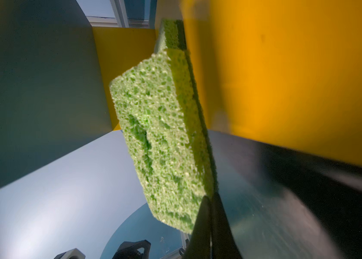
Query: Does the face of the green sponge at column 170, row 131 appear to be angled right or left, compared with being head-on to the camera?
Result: Left
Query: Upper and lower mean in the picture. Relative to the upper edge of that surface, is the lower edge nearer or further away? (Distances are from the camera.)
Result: Further away
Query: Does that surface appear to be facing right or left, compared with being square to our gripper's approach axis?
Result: Left
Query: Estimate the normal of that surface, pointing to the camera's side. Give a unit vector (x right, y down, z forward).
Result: [-0.68, 0.29, -0.67]
